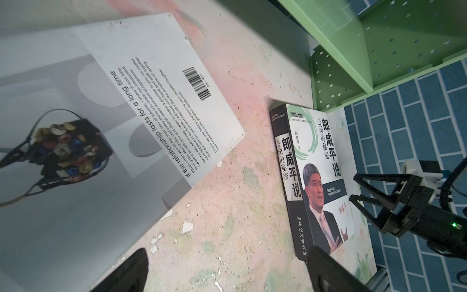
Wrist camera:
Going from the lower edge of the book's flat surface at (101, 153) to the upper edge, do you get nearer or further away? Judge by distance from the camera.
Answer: Further away.
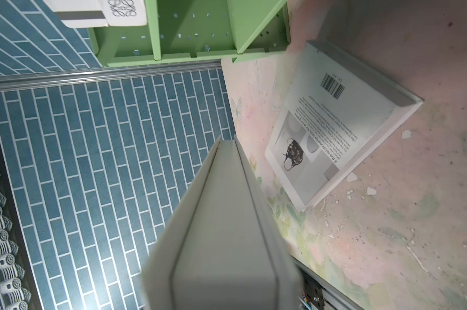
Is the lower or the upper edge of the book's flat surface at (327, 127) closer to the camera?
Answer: The upper edge.
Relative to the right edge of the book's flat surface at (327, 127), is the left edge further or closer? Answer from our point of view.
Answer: Further.
